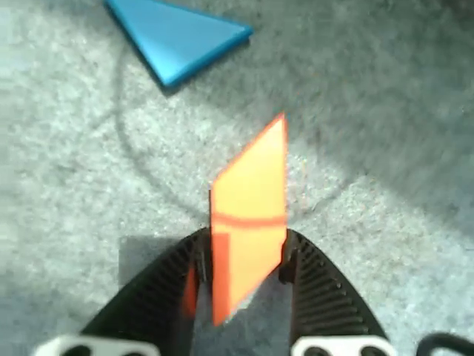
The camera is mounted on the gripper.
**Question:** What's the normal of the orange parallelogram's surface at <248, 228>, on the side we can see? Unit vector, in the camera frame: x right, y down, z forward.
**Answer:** [0.02, 0.10, -0.99]

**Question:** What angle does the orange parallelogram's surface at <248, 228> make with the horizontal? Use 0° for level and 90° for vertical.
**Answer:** 6 degrees

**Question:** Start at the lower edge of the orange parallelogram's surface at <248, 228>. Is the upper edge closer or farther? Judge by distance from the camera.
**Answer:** closer

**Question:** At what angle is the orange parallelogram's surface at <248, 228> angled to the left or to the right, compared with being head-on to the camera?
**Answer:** right by 3 degrees

